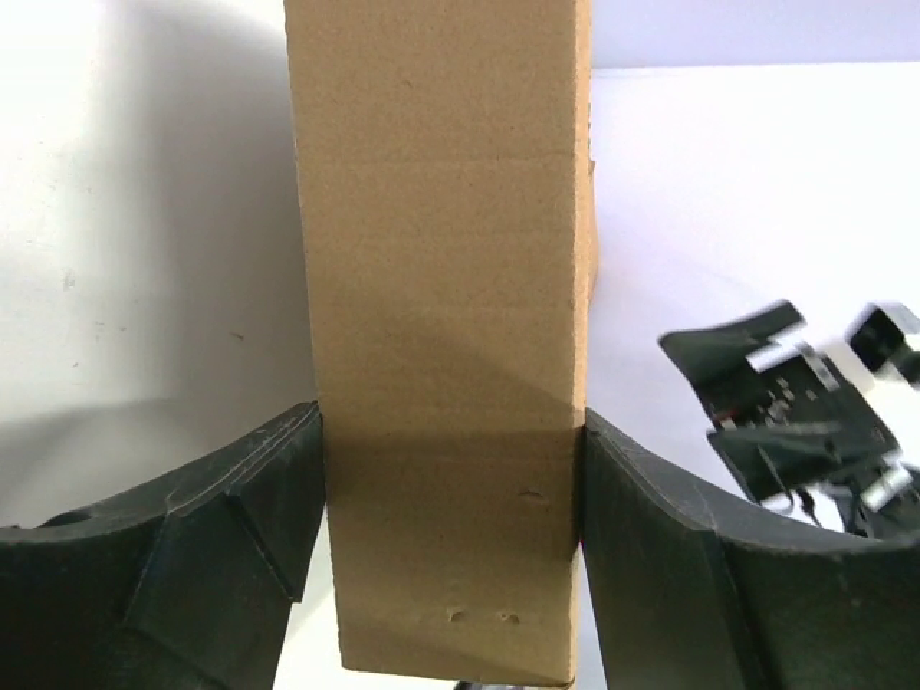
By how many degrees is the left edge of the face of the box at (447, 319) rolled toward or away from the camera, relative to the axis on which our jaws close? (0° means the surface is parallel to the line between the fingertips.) 7° away
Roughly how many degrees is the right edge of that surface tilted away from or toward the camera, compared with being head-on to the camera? 10° toward
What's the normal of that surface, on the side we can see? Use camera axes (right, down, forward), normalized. [-0.15, 0.16, -0.98]
